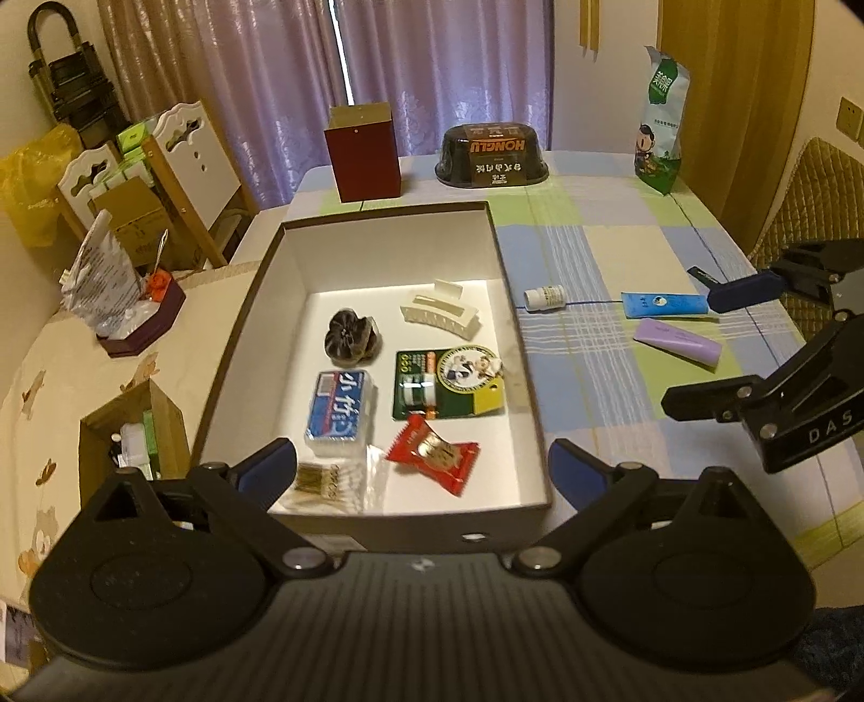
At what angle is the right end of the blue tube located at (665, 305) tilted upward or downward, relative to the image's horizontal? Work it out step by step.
Ends: right (709, 305); left (621, 305)
Result: 0 deg.
